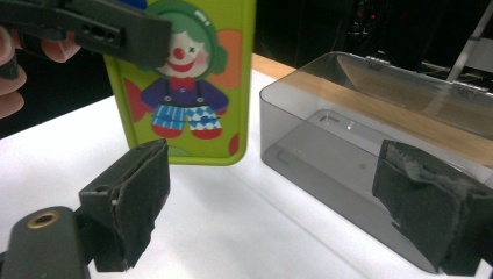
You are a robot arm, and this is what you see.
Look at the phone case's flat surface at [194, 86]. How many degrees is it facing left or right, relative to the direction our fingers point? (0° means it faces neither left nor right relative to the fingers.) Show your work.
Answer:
Normal (right, down, forward): [-0.03, 0.54, -0.84]
Fingers: [-0.01, -0.30, 0.96]
Result: left by 2°
